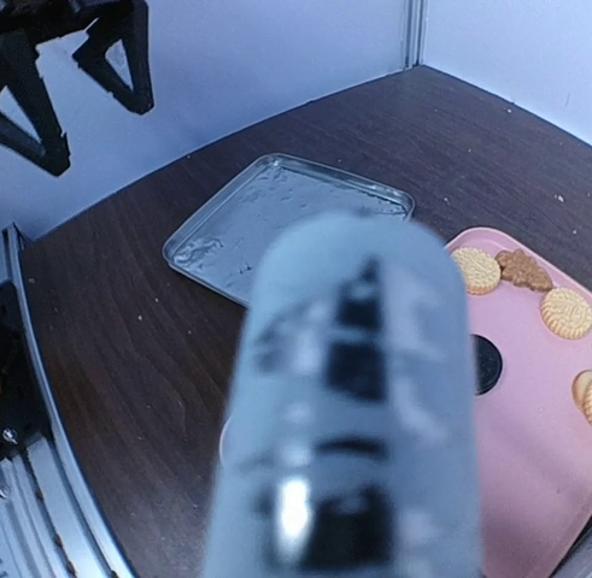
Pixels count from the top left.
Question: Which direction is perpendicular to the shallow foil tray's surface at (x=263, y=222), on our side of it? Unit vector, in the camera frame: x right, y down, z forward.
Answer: [-0.09, -0.61, -0.79]

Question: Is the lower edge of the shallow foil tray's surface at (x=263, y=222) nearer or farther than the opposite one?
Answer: Nearer.

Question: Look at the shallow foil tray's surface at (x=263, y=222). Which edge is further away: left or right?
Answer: The left edge.

